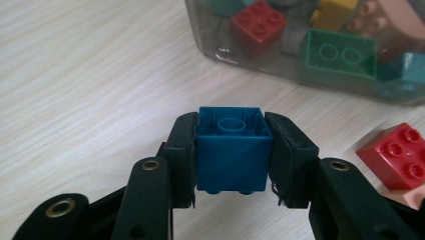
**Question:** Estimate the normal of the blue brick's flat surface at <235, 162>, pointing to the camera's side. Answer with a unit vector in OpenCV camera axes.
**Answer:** [-0.03, 0.27, -0.96]

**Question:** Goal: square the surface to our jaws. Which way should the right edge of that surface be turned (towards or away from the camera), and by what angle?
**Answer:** Turn it away from the camera by 2°.

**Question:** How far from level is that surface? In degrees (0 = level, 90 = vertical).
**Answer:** 35°.

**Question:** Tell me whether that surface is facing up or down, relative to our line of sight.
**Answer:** Down.

